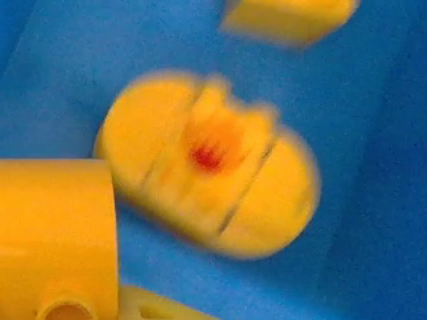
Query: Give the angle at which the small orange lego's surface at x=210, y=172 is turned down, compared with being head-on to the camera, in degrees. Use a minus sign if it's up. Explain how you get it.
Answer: Normal (right, down, forward): [0.34, -0.08, -0.94]
Result: -3
